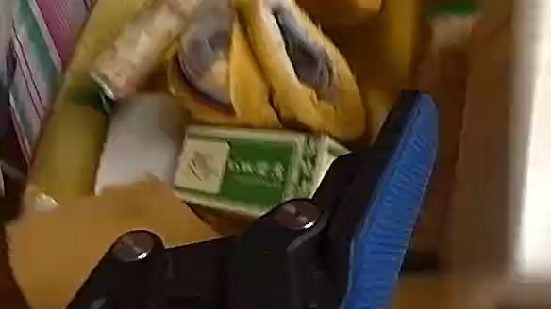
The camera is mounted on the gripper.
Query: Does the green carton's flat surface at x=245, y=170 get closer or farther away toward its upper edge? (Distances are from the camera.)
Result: farther away
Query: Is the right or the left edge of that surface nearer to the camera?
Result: the right edge
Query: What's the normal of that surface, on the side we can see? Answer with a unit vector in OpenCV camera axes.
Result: [-0.60, -0.29, -0.75]
